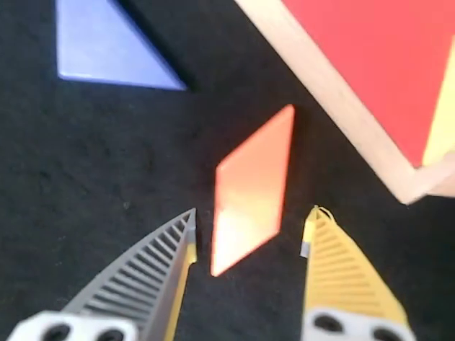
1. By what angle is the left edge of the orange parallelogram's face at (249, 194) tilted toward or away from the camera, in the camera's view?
away by 5°
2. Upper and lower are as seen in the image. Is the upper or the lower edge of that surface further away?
lower
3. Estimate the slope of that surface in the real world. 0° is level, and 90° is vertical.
3°
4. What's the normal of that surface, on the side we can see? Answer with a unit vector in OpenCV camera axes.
x=-0.14, y=0.24, z=-0.96
